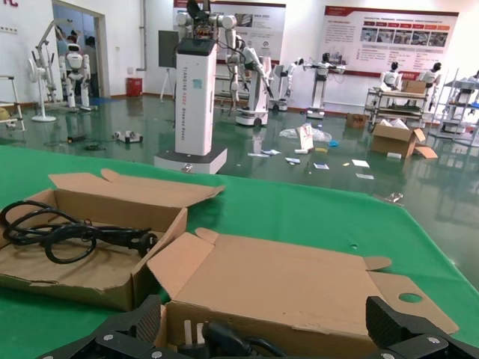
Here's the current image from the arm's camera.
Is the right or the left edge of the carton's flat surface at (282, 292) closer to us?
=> the left edge
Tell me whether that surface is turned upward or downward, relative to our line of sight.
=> upward
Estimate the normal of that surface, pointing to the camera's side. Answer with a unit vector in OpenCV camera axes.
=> x=0.13, y=-0.98, z=-0.15
